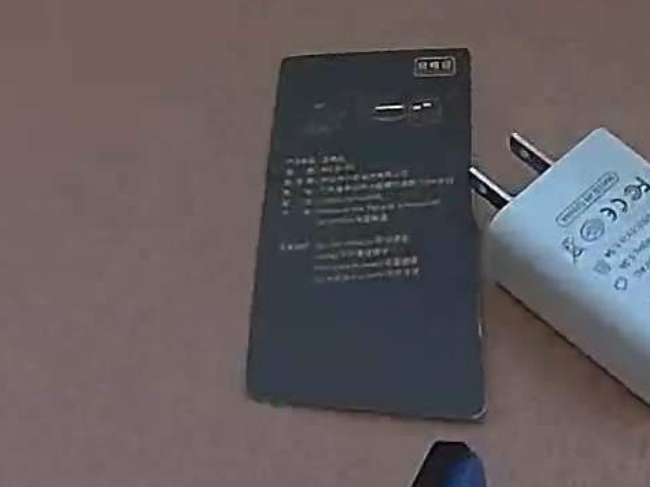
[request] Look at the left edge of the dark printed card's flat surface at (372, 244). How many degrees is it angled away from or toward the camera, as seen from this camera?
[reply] Away from the camera by 12°
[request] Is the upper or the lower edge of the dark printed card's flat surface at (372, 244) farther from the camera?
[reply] The upper edge
